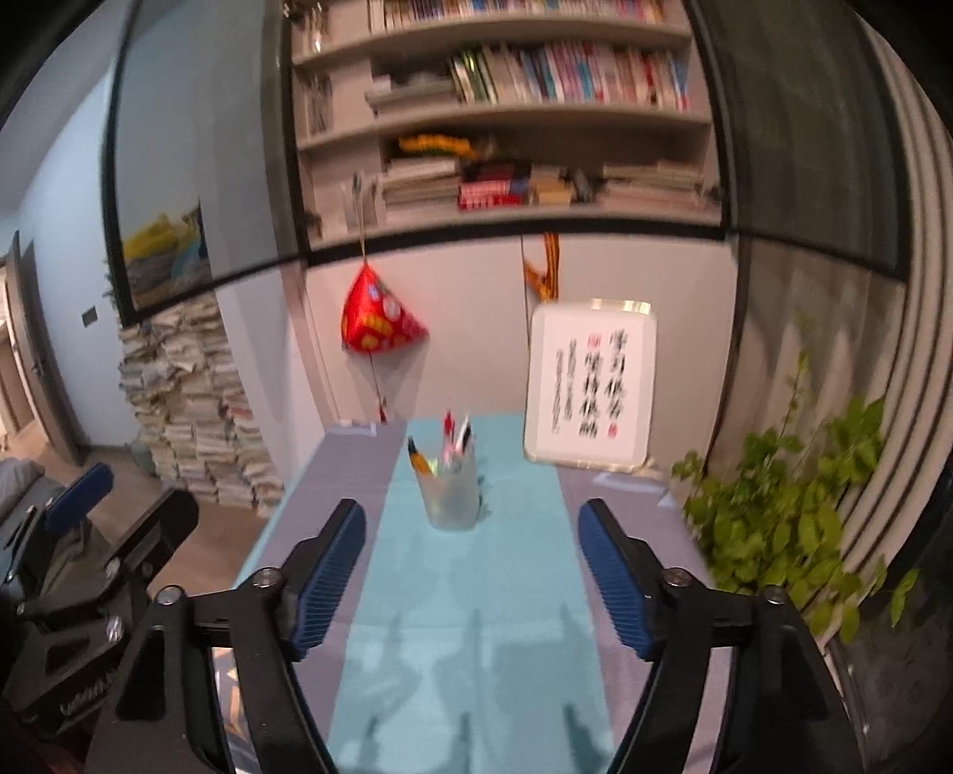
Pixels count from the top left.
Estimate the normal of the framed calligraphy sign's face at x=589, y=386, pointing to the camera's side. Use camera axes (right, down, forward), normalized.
x=-0.36, y=0.01, z=-0.93
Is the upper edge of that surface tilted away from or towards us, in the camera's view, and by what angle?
0 degrees
